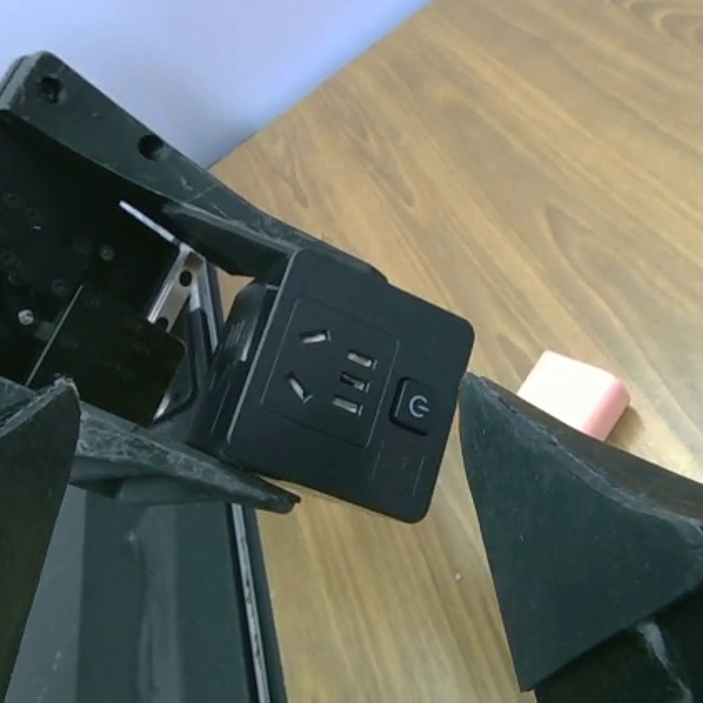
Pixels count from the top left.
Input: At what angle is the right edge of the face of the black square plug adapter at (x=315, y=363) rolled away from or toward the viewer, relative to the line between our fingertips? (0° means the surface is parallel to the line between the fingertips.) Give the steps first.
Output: Normal (right, down, forward): (0.33, -0.12, -0.94)
Line between the fingertips: (1.00, -0.02, 0.09)
Result: 14 degrees away from the viewer.
